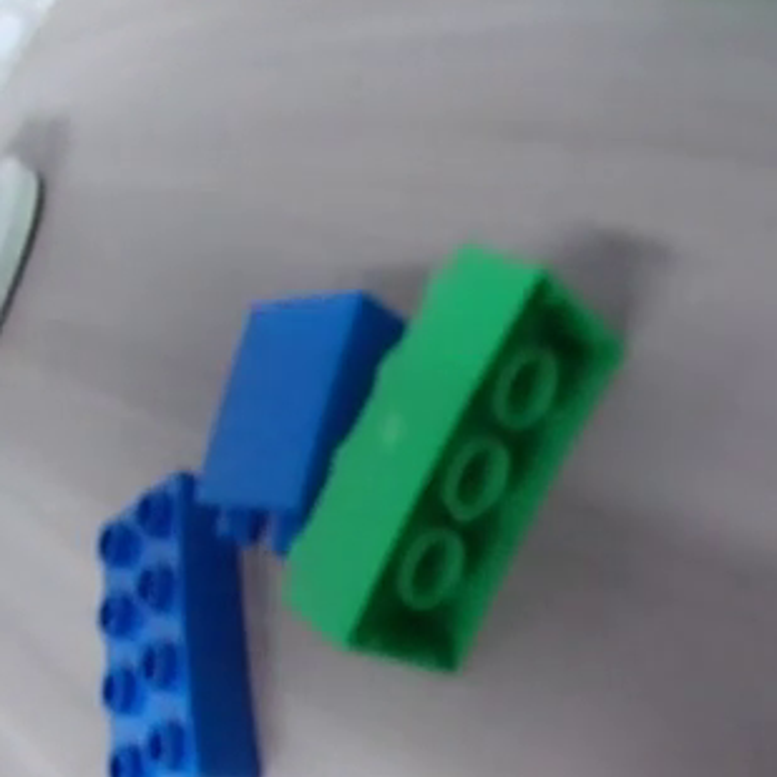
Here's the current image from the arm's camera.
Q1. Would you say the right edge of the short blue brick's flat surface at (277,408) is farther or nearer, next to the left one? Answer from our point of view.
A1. nearer

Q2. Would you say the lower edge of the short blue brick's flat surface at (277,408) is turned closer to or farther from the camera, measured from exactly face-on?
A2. closer

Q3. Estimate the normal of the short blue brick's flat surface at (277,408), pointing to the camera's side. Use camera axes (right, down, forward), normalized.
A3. x=-0.62, y=-0.37, z=-0.69

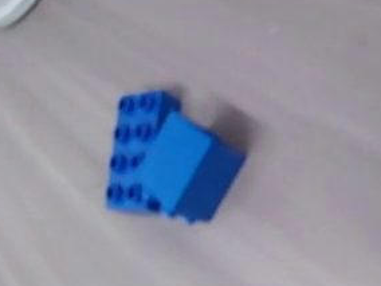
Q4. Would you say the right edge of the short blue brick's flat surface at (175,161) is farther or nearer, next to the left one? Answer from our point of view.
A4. nearer

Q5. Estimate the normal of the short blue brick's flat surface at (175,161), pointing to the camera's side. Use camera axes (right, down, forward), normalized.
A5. x=-0.59, y=-0.24, z=-0.77

